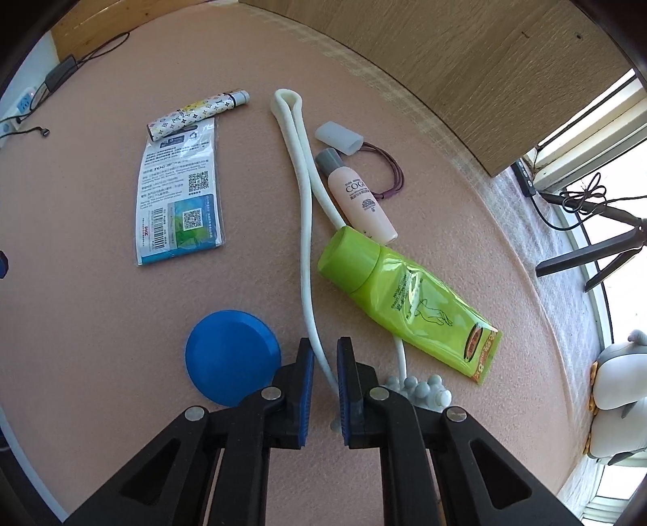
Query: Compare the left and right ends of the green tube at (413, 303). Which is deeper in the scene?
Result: the right end
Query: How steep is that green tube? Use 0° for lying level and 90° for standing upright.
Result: 12°
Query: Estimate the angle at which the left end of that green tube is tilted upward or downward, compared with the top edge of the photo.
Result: 37° upward
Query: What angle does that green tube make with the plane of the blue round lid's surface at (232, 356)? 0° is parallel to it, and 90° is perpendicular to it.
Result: 13°
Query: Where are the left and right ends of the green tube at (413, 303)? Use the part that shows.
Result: (328, 242) and (494, 366)
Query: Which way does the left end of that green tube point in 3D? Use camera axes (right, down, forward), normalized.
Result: [-0.81, -0.53, -0.25]
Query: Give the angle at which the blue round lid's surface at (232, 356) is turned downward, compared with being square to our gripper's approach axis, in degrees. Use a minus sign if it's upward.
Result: -26
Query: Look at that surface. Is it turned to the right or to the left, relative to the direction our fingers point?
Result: to the right
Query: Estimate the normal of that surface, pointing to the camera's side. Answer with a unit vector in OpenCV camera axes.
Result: [0.19, -0.26, -0.95]
